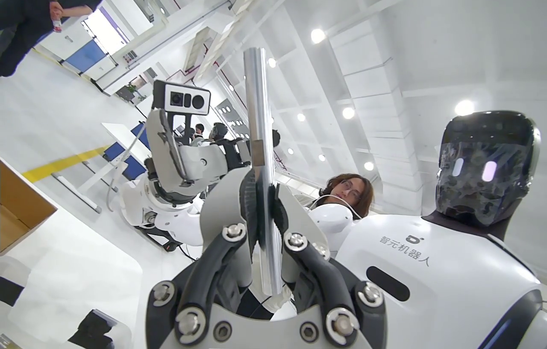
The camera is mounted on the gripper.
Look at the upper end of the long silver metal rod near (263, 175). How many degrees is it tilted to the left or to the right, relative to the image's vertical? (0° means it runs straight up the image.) Left by 4 degrees
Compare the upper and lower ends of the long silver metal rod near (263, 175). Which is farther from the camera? Lower
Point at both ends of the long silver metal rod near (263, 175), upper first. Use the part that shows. (254, 47) and (272, 295)
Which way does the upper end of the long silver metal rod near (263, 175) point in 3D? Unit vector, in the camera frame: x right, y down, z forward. (-0.07, -0.99, -0.10)
